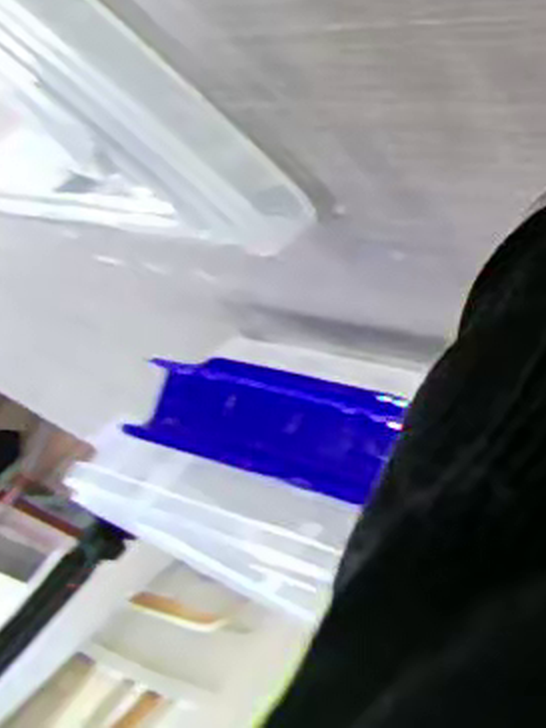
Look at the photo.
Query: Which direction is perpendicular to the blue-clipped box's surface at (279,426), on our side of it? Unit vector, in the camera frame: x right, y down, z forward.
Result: (-0.79, -0.35, -0.50)
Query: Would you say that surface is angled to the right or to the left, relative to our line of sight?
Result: left
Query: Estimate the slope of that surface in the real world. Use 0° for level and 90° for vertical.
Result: 76 deg
